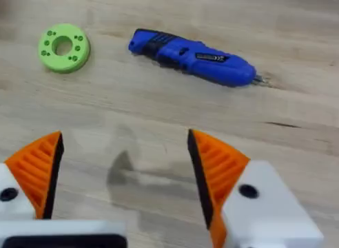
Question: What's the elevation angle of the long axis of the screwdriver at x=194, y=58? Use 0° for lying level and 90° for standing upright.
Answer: 2°

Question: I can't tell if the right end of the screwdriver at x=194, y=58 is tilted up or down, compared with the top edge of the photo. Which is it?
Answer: down

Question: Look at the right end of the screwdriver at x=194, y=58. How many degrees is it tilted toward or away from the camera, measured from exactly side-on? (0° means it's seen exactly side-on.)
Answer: toward the camera by 1°

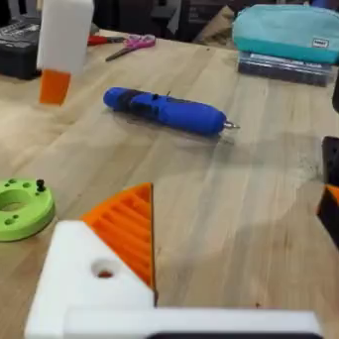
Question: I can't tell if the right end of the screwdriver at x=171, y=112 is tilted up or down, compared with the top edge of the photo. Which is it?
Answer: down

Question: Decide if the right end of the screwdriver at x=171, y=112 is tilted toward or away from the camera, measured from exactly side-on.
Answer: toward the camera

